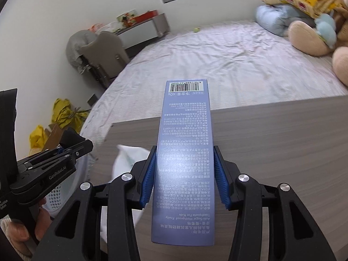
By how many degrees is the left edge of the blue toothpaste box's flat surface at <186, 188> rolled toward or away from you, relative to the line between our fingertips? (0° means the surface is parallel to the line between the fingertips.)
8 deg away
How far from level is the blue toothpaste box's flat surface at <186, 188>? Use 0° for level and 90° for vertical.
12 deg
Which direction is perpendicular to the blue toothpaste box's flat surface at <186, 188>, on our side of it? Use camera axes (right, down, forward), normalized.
x=-0.20, y=-0.49, z=-0.85
